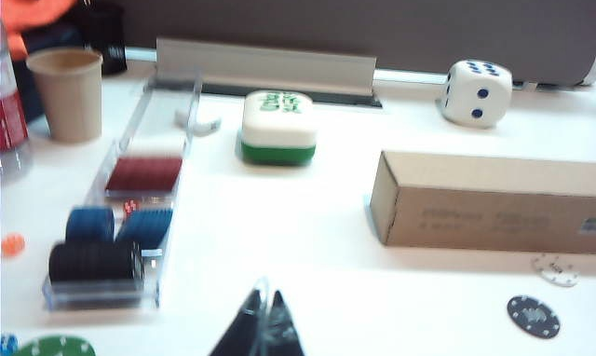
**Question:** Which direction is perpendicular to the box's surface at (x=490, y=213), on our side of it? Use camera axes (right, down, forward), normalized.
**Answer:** x=0.06, y=0.52, z=-0.85

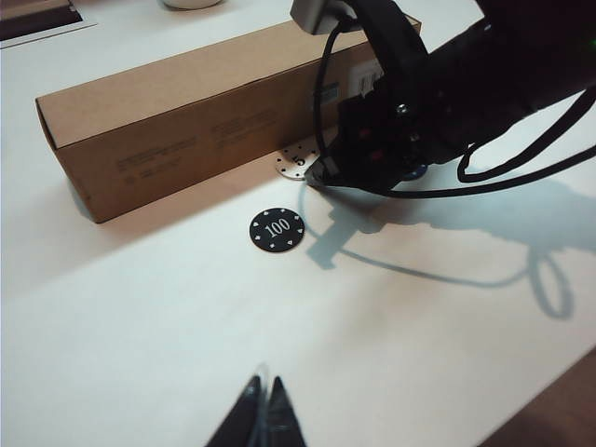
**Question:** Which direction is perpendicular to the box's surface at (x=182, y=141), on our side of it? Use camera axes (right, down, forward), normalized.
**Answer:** x=0.54, y=0.62, z=-0.57

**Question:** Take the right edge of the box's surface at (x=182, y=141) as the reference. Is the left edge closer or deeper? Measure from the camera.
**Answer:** closer

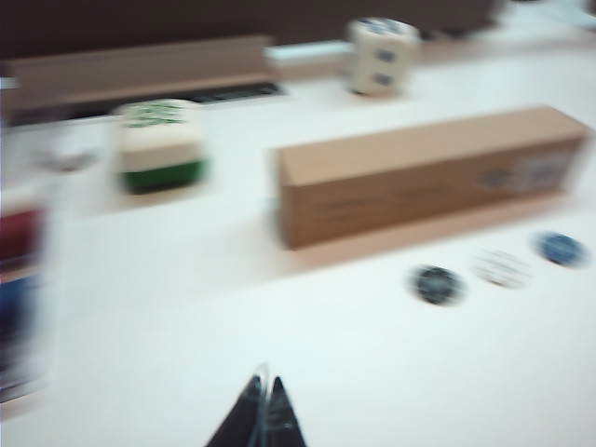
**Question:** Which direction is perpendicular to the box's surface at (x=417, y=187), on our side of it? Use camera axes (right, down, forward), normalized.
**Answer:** x=0.28, y=0.61, z=-0.75

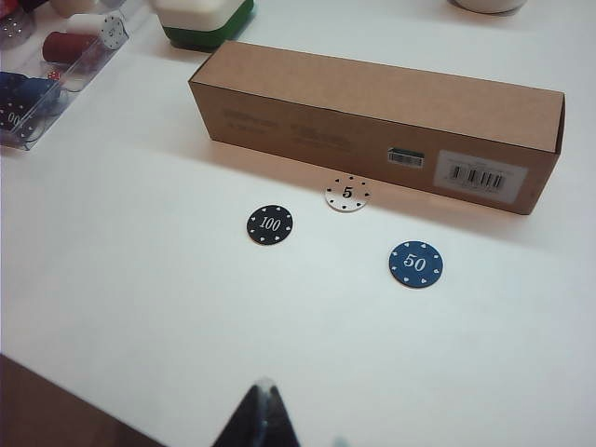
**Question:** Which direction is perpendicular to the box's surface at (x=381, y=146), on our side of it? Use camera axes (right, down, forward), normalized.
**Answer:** x=-0.41, y=0.76, z=-0.51

